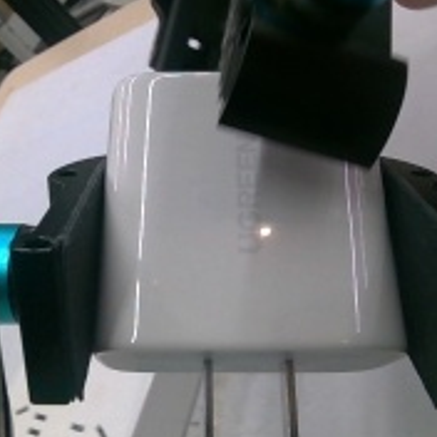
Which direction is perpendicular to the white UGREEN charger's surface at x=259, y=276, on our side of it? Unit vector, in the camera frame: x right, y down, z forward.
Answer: [0.03, -0.29, -0.96]
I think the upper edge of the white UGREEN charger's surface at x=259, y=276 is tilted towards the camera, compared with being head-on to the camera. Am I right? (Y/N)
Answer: N
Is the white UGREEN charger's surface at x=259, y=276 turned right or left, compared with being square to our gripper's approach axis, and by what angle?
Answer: 1° left.
